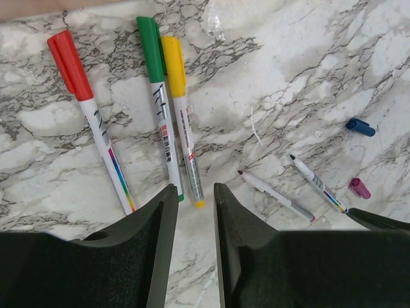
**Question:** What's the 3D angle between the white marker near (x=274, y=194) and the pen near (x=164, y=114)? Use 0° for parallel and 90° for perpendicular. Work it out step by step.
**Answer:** Ends: right (x=314, y=220); left (x=238, y=170)
Axis, left to right (right, down, forward): [0.74, 0.47, 0.48]
Other ends: upper (x=146, y=16); lower (x=179, y=201)
Other axis, lower to upper: [-0.11, -0.92, -0.37]
Result: 46 degrees

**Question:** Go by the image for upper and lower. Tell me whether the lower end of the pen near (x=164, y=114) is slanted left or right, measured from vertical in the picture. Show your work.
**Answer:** Ends: lower (x=179, y=201); upper (x=146, y=16)
Result: Right

